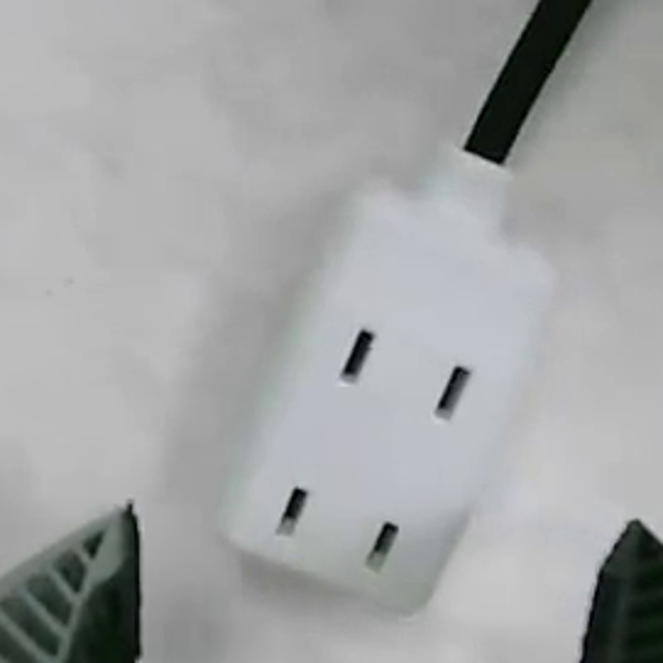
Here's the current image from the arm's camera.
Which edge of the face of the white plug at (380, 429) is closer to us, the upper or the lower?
The upper edge.
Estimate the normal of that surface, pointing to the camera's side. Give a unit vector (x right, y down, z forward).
x=-0.02, y=0.17, z=-0.99
